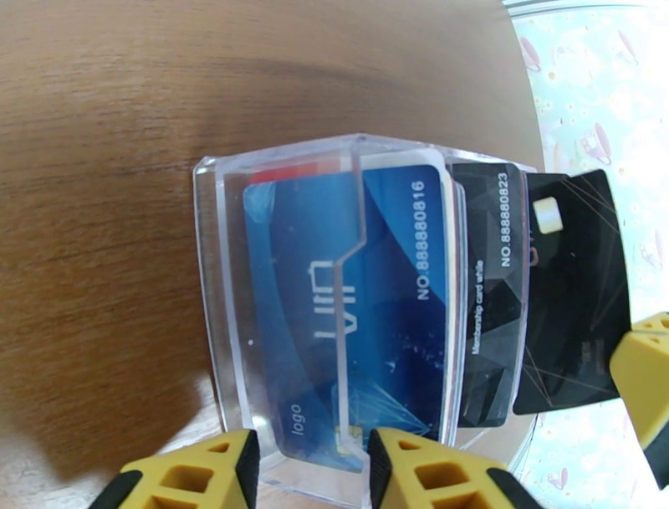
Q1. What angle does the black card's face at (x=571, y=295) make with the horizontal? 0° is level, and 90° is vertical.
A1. 71°.

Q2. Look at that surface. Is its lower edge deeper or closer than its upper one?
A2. Deeper.

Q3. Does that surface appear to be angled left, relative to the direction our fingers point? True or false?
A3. True.

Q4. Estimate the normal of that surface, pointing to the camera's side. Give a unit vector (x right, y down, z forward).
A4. (-0.45, 0.09, -0.89)

